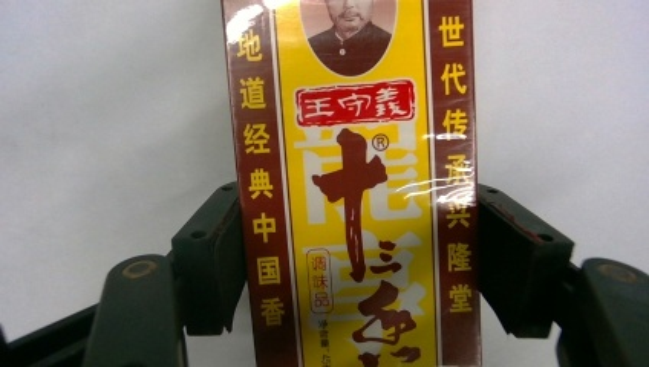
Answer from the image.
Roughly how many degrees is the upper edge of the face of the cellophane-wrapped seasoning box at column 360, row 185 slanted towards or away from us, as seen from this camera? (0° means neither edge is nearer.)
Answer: Towards by 6 degrees
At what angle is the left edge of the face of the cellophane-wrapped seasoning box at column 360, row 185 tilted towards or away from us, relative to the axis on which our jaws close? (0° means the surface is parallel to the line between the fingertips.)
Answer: Away by 1 degree
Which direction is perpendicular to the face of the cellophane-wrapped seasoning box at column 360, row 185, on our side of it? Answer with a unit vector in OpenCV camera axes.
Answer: x=-0.02, y=0.10, z=-1.00
